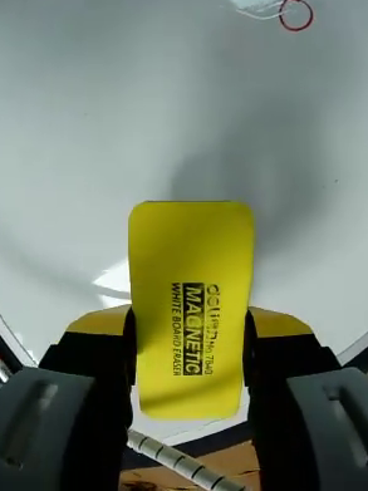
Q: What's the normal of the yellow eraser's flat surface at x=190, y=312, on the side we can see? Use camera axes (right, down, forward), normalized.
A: [-0.01, 0.12, -0.99]
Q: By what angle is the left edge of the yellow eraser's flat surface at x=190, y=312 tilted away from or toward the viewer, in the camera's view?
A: 1° toward
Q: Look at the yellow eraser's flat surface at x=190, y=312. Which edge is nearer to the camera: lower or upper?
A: upper
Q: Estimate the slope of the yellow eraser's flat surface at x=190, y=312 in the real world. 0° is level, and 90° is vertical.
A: 6°
